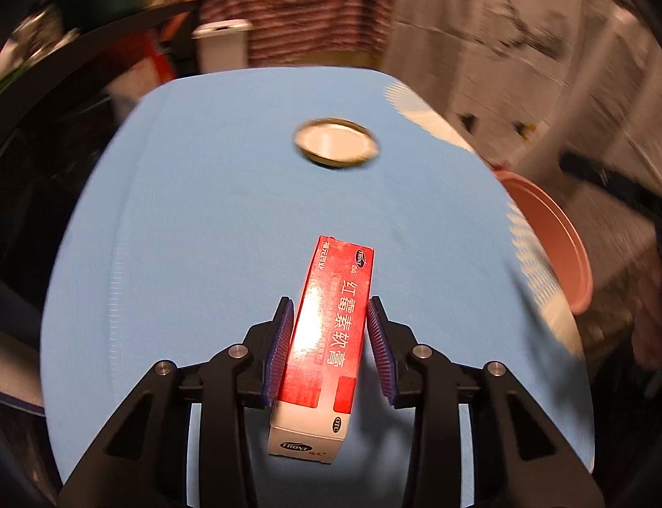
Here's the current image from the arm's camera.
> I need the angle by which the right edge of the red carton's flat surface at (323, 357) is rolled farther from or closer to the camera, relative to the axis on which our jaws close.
6° farther from the camera
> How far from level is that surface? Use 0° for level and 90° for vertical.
5°
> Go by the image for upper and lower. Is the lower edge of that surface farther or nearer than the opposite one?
Nearer
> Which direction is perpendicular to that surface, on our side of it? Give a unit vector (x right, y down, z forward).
x=0.12, y=-0.59, z=-0.79
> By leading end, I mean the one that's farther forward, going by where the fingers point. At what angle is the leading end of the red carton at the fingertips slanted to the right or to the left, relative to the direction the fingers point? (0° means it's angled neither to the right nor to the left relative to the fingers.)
11° to the right
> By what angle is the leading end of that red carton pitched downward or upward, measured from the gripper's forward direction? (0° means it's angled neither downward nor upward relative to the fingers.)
34° upward
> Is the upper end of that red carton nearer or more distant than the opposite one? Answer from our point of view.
More distant
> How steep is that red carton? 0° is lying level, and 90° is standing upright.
5°
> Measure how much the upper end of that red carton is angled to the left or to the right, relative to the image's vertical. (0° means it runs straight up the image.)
11° to the right
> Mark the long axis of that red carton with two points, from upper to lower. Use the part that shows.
(345, 239) and (303, 461)
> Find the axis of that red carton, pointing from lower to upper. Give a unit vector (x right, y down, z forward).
x=0.16, y=-0.78, z=0.61
